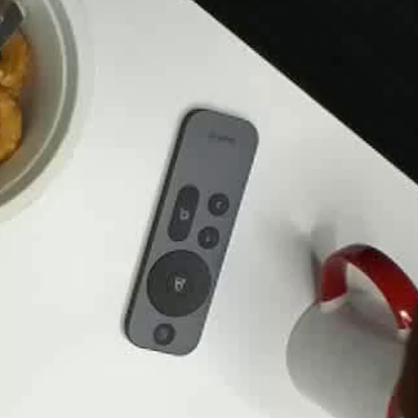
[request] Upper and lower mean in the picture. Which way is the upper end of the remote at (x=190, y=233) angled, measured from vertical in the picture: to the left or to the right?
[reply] Right
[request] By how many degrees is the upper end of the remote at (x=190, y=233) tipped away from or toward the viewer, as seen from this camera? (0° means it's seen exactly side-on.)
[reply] Toward by 4°
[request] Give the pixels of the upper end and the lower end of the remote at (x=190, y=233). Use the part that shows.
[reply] (x=223, y=111) and (x=158, y=353)
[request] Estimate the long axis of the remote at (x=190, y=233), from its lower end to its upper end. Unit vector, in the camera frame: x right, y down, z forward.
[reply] [0.25, -0.97, -0.05]
